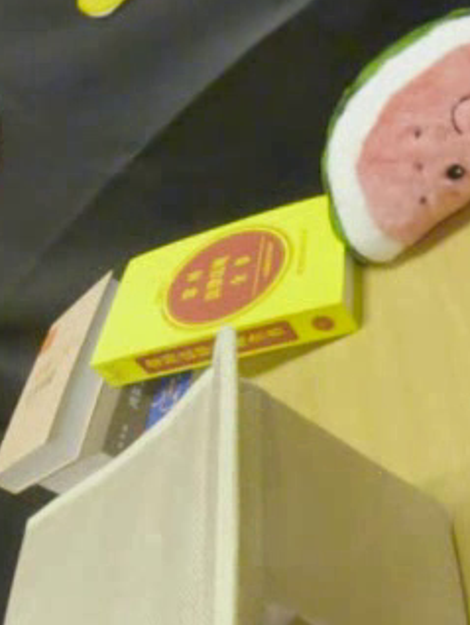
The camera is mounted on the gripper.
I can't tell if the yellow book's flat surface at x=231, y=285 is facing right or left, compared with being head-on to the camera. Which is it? left
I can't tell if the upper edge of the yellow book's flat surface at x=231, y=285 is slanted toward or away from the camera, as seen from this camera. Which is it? away
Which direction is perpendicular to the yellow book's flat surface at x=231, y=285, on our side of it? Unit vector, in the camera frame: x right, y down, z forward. (-0.49, -0.60, -0.63)
